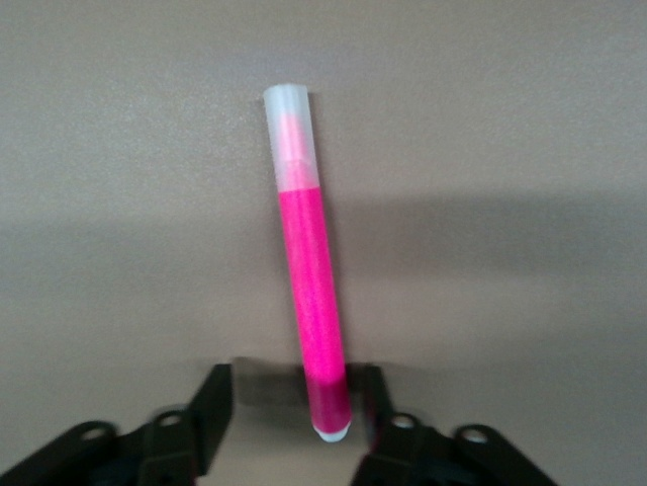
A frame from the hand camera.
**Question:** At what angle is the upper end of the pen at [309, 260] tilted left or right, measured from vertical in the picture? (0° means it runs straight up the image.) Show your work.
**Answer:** Ends: upper [282, 84]; lower [338, 440]
Result: Left by 9 degrees.

